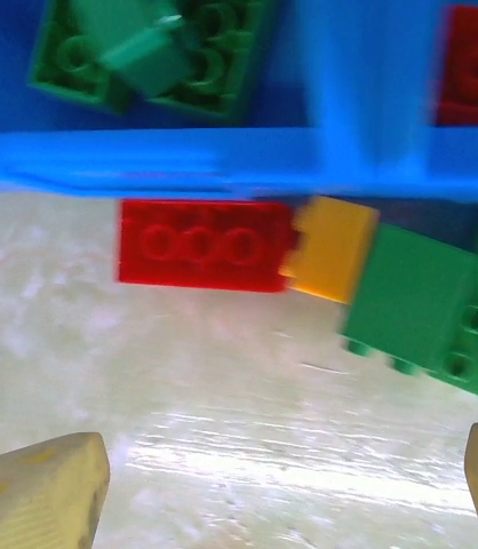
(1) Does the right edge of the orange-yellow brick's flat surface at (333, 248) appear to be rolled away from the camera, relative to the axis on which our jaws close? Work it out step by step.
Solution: Normal (right, down, forward): x=-0.30, y=0.02, z=-0.95
Line between the fingertips: x=0.99, y=-0.03, z=-0.10
Result: no
